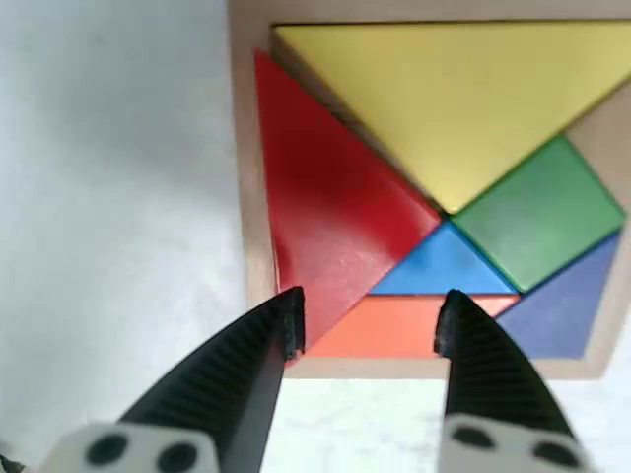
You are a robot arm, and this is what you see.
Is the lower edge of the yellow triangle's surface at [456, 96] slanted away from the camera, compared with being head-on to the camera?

yes

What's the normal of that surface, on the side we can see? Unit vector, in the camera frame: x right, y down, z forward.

x=0.06, y=0.43, z=-0.90

